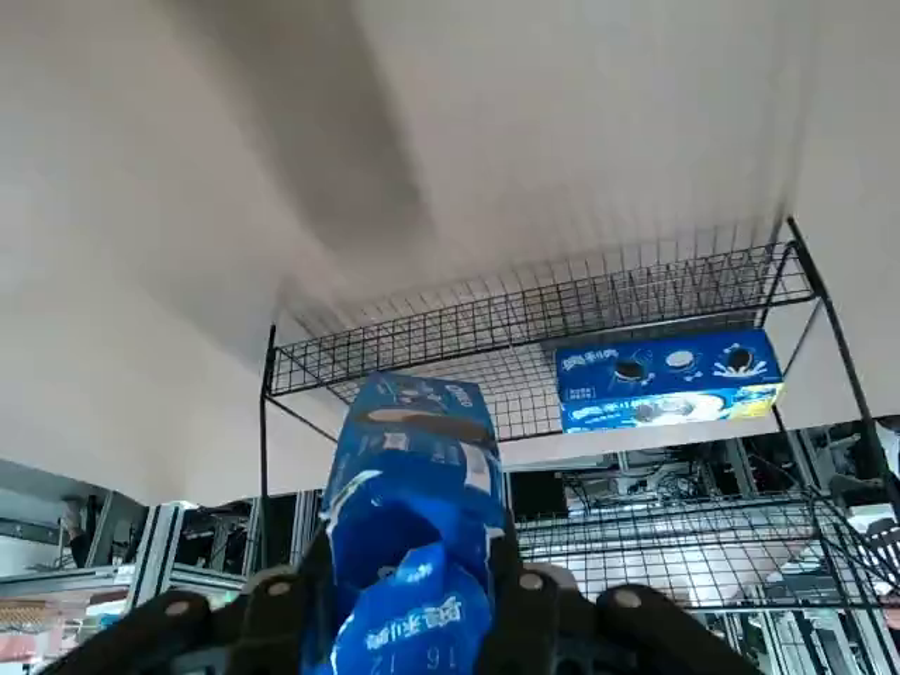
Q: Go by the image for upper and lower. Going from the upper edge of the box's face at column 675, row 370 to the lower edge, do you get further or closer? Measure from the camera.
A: Closer.
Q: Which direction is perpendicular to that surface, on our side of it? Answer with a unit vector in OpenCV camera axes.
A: [-0.22, -0.51, -0.83]
